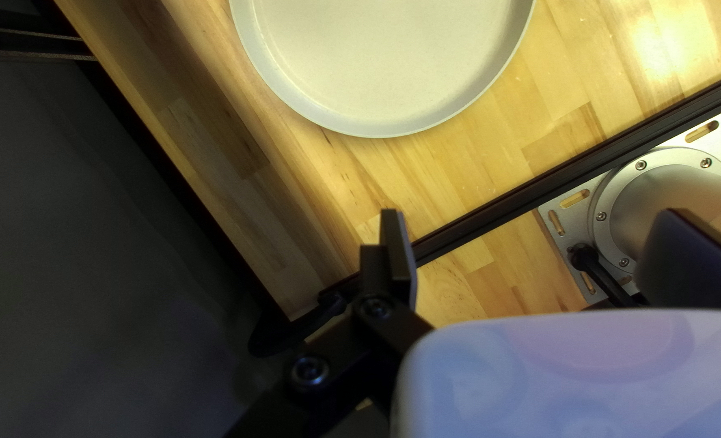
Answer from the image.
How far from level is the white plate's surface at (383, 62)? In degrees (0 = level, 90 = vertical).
1 degree.
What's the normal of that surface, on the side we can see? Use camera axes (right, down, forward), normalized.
x=-0.04, y=0.30, z=-0.95
